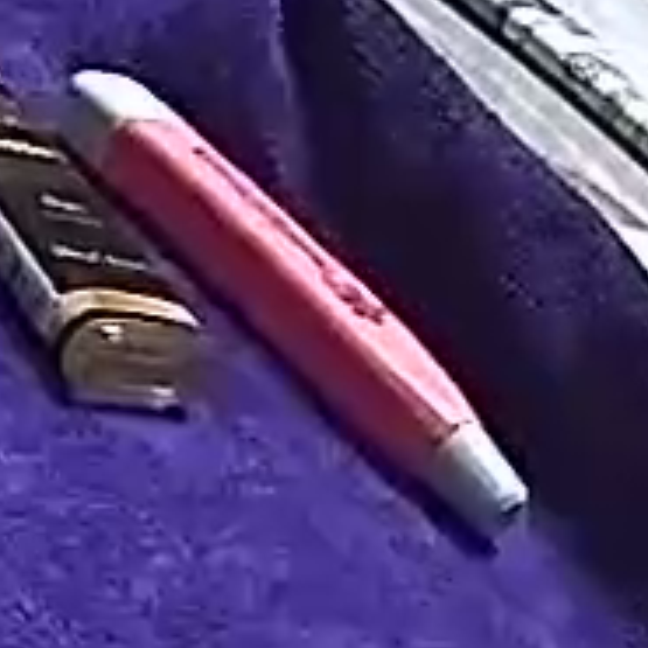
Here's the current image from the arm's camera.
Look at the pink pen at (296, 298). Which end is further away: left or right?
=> the left end
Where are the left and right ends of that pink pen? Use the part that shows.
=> (70, 86) and (508, 524)
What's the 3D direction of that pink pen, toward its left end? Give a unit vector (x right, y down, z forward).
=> x=-0.66, y=-0.62, z=0.41
